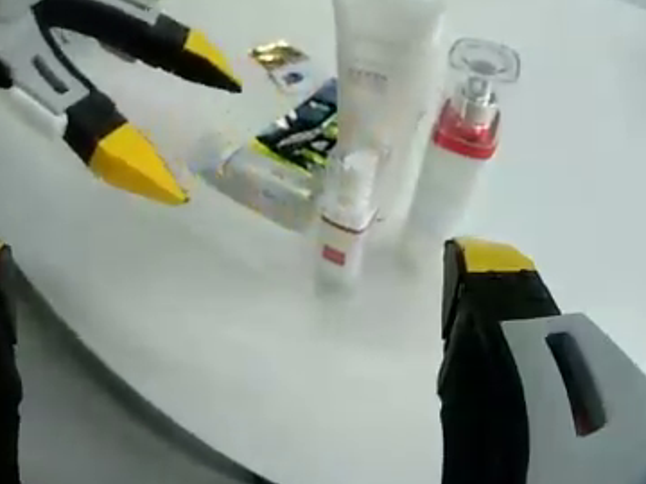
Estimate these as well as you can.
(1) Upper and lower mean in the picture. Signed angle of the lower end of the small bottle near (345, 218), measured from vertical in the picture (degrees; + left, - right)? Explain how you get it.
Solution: Ends: lower (335, 287); upper (352, 148)
Result: 7
